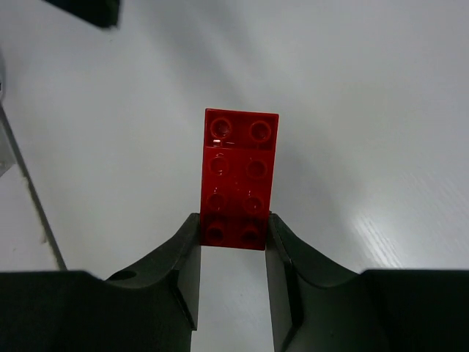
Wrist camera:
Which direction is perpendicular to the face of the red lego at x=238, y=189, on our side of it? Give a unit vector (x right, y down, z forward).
[-0.05, 0.14, -0.99]
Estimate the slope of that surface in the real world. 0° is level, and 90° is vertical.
21°
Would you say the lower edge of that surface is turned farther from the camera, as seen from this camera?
yep
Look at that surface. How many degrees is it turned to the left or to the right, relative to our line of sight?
2° left
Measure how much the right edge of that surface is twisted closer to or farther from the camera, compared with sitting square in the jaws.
3° closer
